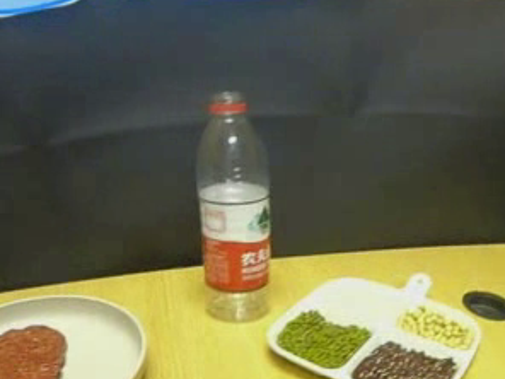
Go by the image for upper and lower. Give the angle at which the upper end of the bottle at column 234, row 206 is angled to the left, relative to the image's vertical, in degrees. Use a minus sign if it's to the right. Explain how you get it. Ends: upper column 225, row 92; lower column 238, row 320
Result: 3
